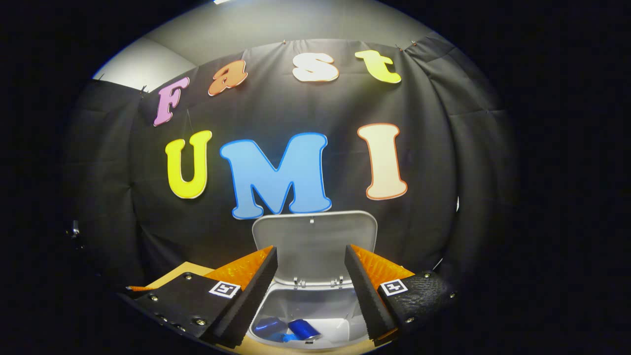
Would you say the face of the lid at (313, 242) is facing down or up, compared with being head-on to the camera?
Down
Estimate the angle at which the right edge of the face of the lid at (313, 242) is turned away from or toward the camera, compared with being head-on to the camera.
Toward by 4 degrees
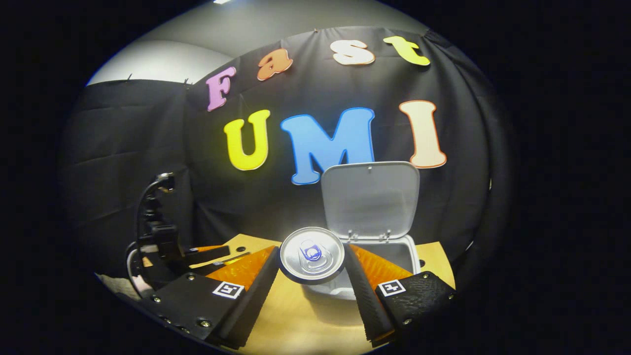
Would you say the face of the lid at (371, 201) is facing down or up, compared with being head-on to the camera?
Down
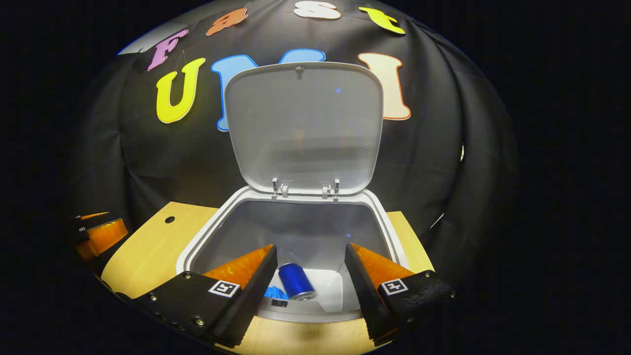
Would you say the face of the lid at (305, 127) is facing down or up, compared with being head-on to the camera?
Down
